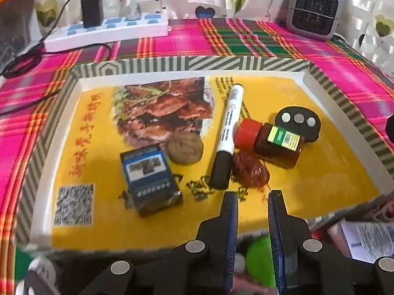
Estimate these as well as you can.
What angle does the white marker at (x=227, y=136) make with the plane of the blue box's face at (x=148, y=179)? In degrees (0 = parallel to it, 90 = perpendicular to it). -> 1°
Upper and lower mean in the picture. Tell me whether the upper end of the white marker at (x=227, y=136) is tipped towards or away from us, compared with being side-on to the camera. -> away
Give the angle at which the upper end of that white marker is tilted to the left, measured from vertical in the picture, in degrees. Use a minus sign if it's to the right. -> -10
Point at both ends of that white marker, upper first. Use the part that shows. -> (x=237, y=84) and (x=218, y=189)
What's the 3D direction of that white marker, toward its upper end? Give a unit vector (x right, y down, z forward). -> (0.21, -0.72, 0.66)
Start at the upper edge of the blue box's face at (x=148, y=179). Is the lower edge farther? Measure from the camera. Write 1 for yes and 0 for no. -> 0
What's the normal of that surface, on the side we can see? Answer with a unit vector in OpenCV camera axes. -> (0.00, -0.66, -0.75)
